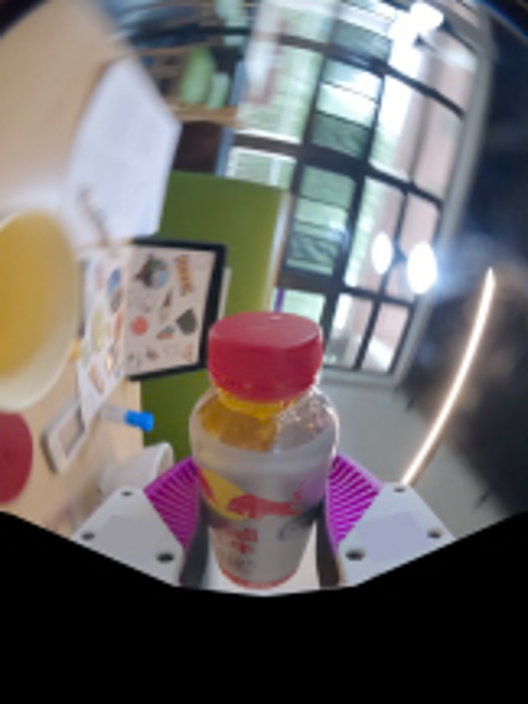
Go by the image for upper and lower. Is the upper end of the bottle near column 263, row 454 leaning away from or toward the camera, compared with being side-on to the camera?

toward

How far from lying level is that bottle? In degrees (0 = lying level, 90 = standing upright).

9 deg

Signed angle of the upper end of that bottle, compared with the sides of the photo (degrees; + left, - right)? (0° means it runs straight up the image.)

-1

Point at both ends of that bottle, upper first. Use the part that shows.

column 266, row 313 and column 260, row 588

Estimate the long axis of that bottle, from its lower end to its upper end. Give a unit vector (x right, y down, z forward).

x=0.02, y=-0.96, z=-0.28

